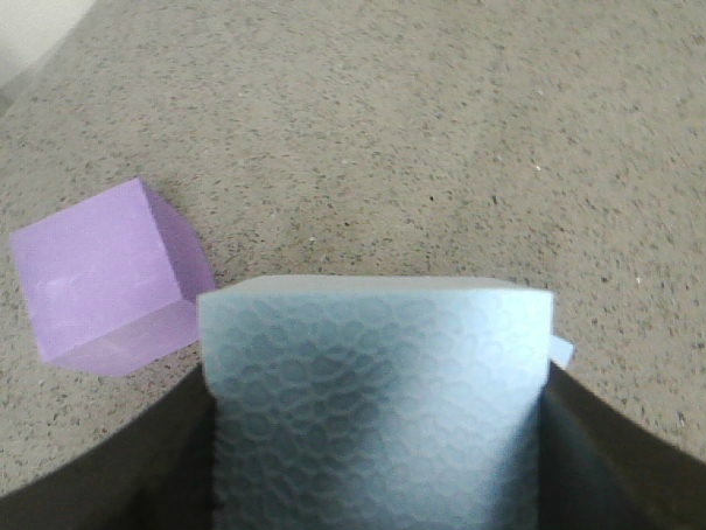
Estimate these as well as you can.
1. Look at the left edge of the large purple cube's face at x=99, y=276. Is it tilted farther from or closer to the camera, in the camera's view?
Farther.
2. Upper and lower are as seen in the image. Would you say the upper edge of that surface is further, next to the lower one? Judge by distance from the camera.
Yes.
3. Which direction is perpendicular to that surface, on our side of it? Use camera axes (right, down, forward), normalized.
(-0.10, -0.29, -0.95)
